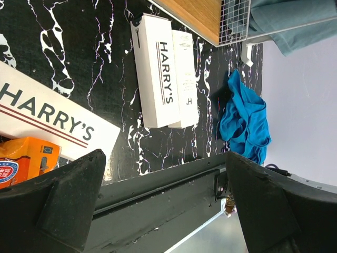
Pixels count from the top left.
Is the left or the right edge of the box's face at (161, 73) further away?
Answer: The right edge
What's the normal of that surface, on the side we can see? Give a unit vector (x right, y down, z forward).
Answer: x=0.72, y=0.05, z=-0.69
